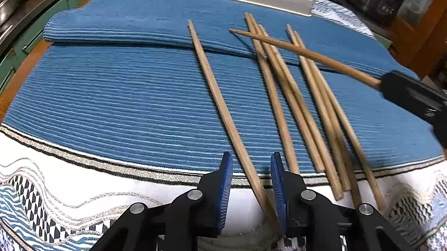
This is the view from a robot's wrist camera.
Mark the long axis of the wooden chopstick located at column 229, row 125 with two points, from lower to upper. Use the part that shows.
column 277, row 228 and column 188, row 19
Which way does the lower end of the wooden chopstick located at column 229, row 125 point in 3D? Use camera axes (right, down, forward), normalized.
x=0.34, y=0.83, z=-0.45
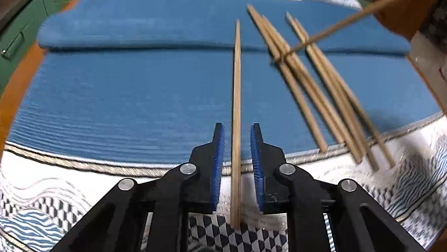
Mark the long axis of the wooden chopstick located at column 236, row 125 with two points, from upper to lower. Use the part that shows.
column 237, row 19 and column 235, row 228
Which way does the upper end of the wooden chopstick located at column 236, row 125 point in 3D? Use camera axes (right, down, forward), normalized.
x=0.05, y=-0.88, z=0.46
